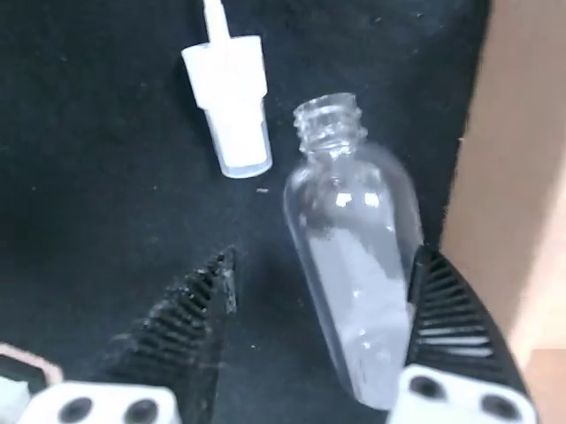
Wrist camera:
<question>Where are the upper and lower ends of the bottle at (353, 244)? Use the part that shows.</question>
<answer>(329, 94) and (379, 410)</answer>
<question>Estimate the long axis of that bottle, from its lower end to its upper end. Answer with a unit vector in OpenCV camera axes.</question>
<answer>[-0.20, -0.92, -0.34]</answer>
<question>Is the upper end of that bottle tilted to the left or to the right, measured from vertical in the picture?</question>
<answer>Left.</answer>
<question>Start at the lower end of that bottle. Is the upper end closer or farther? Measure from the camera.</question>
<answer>Closer.</answer>
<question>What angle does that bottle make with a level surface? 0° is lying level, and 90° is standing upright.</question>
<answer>5 degrees.</answer>
